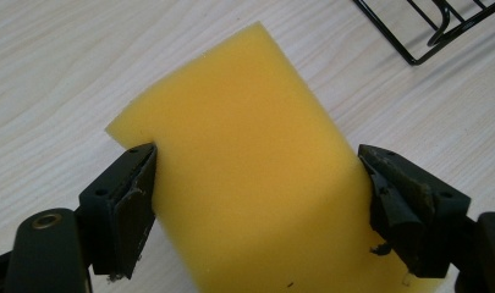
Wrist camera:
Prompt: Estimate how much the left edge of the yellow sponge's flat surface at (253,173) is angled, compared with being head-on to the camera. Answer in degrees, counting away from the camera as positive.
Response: 2

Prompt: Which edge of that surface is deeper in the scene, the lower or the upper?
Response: The upper edge

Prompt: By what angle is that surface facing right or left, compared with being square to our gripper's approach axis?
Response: Left by 6°

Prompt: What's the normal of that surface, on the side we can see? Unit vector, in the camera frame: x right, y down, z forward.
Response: [-0.05, -0.29, -0.96]

